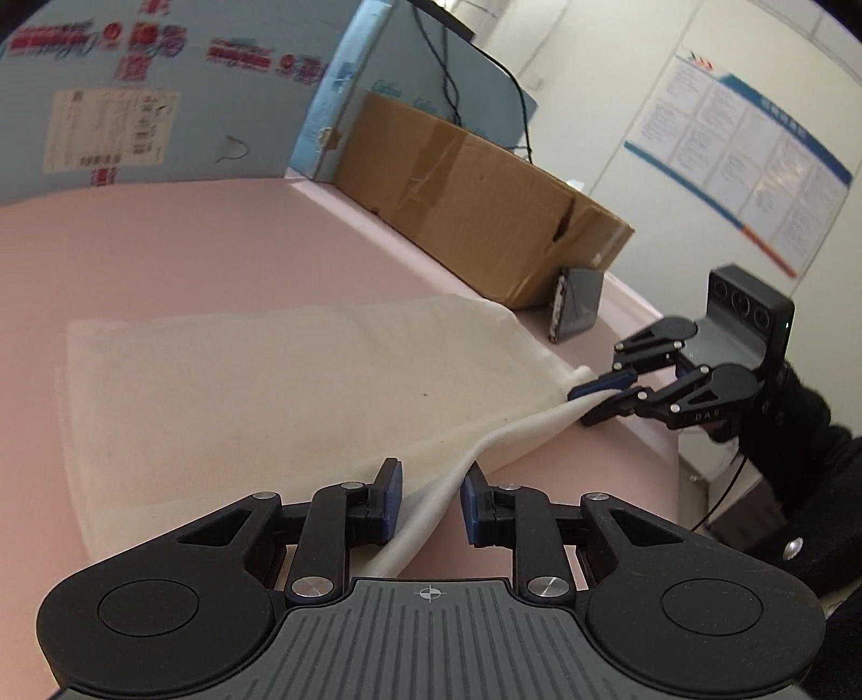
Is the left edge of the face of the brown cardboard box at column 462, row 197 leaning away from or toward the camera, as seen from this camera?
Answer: Away.
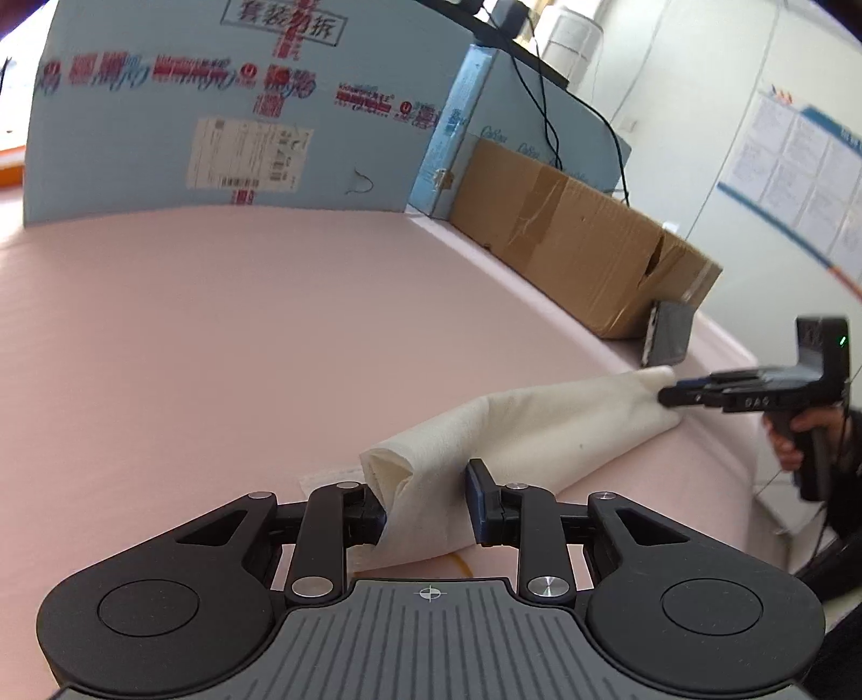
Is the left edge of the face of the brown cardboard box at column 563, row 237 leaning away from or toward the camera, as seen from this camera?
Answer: Away.
